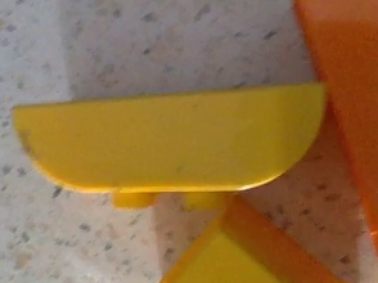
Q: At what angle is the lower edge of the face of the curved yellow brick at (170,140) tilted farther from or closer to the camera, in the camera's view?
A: Farther by 4 degrees.
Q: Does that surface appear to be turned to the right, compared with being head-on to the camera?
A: Nope.
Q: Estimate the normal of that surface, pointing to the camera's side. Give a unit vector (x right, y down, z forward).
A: [-0.20, 0.07, -0.98]
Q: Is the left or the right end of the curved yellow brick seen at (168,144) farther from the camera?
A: Left.
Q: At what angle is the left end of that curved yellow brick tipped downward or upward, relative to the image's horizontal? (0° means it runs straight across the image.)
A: Down by 3 degrees.
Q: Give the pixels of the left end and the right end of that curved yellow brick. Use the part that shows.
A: (13,153) and (328,134)
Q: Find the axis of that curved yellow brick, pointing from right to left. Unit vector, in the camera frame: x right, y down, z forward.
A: [-0.98, 0.06, 0.21]
